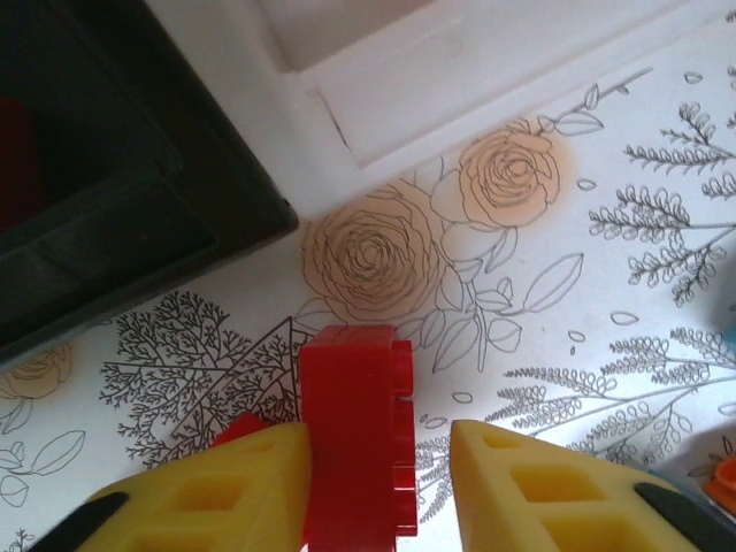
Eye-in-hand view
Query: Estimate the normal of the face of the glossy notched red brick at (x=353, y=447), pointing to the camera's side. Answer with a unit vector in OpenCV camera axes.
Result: x=-0.06, y=0.03, z=-1.00
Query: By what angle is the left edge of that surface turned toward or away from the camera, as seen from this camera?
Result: 6° away
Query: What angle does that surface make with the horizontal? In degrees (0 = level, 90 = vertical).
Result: 2°
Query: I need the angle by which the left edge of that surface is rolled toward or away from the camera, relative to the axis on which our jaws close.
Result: 2° away
